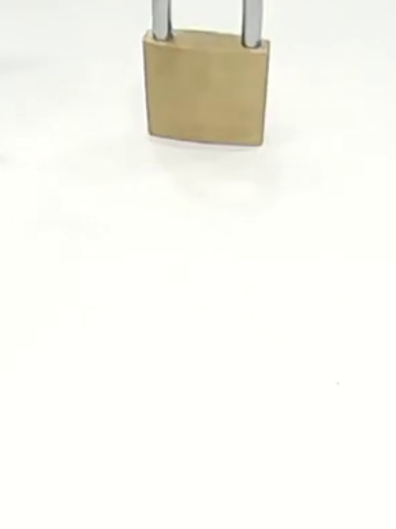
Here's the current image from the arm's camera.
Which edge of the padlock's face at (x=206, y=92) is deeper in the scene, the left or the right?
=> left
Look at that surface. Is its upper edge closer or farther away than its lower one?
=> closer
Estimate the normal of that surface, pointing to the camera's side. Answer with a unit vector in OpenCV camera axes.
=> x=-0.19, y=0.47, z=-0.86
